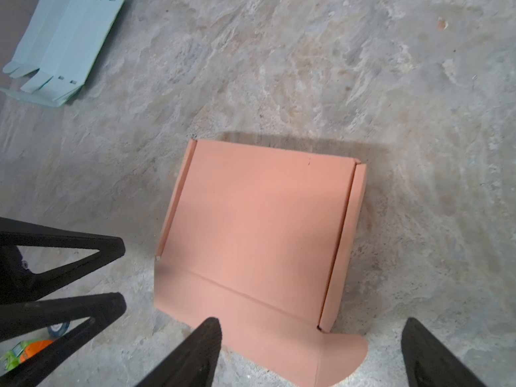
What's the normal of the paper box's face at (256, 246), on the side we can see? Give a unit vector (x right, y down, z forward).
(-0.52, -0.23, -0.82)

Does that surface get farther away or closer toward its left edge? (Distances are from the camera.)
farther away

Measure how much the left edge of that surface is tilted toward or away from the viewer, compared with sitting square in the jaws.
20 degrees away from the viewer

